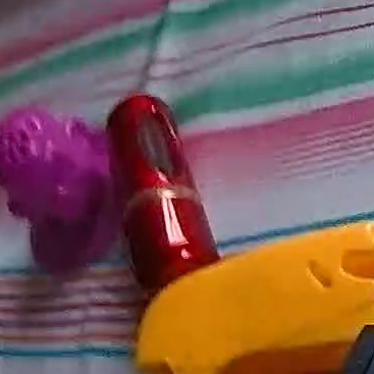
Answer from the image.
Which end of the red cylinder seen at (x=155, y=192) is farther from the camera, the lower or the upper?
upper
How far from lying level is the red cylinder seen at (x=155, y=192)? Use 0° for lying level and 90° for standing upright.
1°
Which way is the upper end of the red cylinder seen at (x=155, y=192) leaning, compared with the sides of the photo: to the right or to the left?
left
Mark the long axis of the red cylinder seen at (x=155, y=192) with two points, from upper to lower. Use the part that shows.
(x=134, y=94) and (x=181, y=288)
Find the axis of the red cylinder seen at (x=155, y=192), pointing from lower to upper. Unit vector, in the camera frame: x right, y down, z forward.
(-0.22, -0.73, 0.64)
